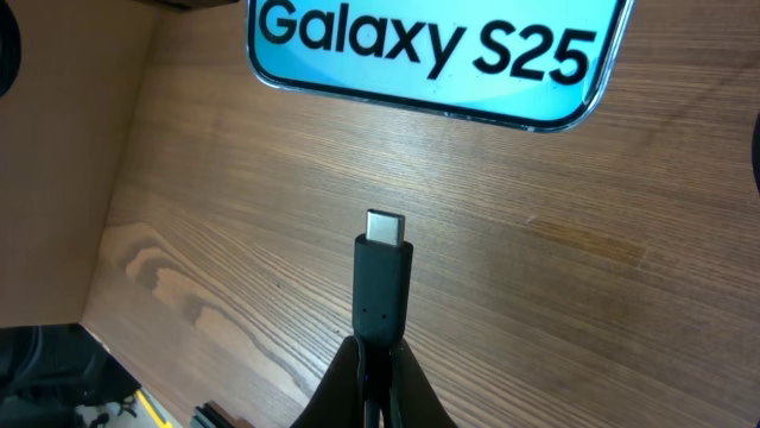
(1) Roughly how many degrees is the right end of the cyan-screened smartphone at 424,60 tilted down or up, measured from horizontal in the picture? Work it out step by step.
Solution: Ends: right 612,79; left 248,44
Result: 6° down
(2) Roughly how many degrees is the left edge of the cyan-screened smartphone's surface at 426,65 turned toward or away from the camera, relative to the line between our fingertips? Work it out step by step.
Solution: Normal (right, down, forward): [-0.29, 0.24, -0.93]
Line between the fingertips: [1.00, 0.01, 0.00]
Result: 17° away from the camera
